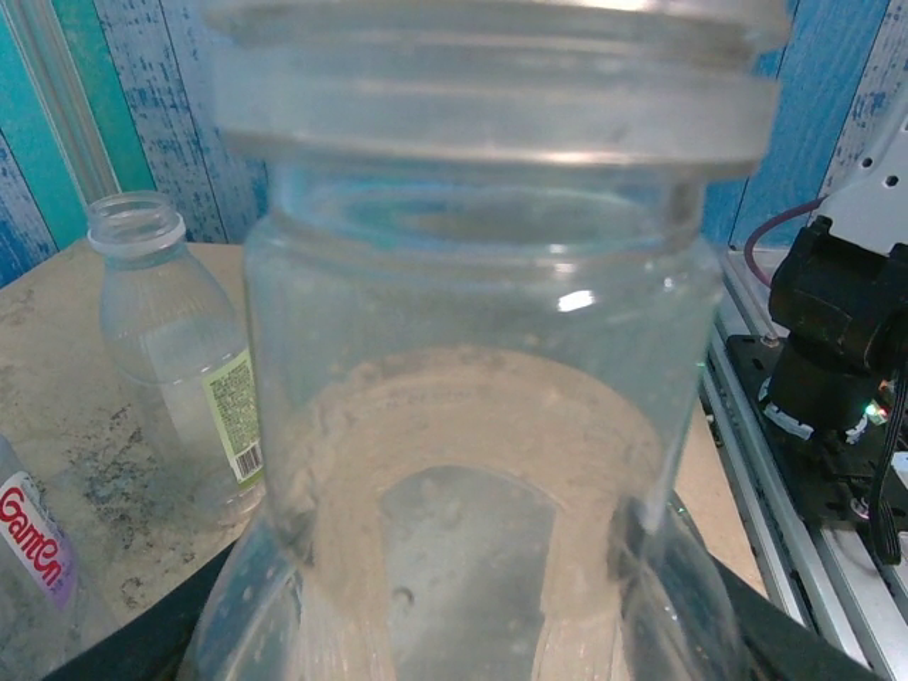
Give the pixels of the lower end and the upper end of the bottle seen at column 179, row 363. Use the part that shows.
column 235, row 523 and column 121, row 194
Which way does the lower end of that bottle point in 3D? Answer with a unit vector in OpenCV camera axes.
[0.04, 0.86, 0.51]
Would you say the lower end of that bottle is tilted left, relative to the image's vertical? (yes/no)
No.
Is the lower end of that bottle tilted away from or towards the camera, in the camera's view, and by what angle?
Away by 31 degrees.
